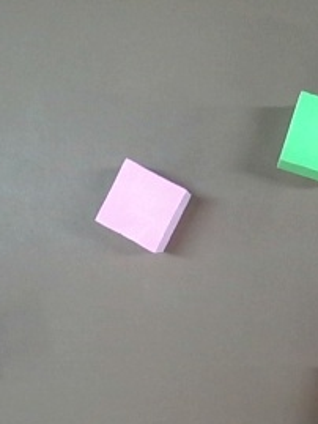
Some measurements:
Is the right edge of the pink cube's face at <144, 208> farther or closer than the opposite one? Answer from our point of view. Closer.
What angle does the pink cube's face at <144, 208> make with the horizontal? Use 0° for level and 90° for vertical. 1°.
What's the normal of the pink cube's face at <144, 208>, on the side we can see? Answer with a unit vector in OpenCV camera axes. [-0.13, -0.06, -0.99]
